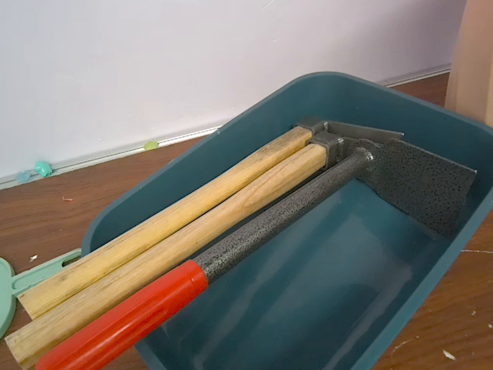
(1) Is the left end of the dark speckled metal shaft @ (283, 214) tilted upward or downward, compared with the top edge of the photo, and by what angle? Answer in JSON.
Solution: {"direction": "down", "degrees": 35}
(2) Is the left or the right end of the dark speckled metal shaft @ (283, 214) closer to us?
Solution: Left
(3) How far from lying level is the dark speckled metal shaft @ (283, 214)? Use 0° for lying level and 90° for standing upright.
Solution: 11°
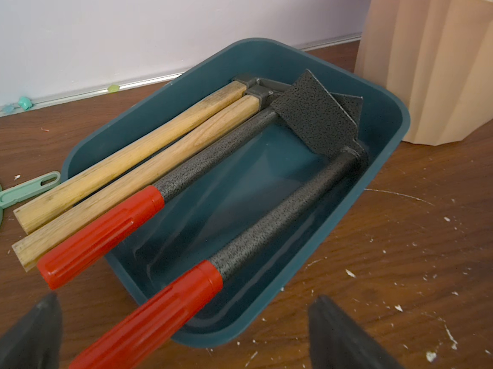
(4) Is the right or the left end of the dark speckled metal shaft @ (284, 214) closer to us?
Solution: Left
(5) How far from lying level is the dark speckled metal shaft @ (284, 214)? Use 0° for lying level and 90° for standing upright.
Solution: 14°
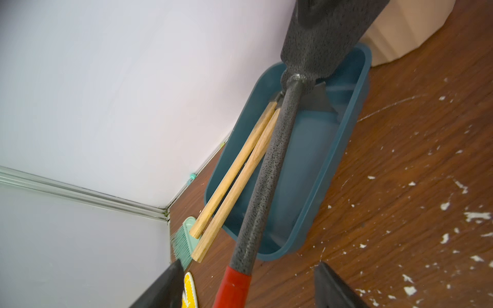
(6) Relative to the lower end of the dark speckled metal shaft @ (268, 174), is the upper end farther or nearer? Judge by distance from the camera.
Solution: Farther
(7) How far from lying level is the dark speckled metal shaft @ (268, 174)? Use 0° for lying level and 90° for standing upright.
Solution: 6°
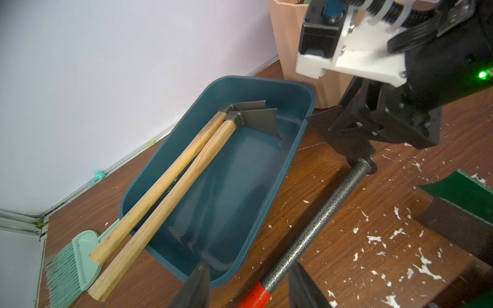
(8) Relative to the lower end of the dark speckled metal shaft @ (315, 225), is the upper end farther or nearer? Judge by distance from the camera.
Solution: Farther
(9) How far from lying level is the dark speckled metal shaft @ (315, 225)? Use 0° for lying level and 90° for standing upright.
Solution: 1°
